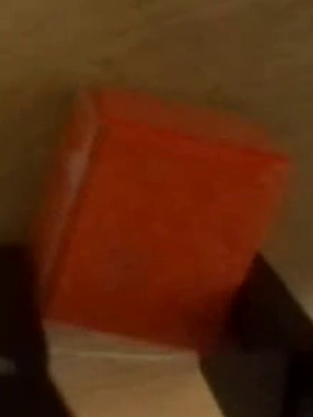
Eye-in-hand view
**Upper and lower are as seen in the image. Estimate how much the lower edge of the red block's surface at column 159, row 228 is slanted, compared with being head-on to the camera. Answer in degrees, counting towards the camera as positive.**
-24

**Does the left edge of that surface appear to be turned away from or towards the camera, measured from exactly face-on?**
towards

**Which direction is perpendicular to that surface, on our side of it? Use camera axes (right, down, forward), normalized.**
[0.15, 0.39, -0.91]

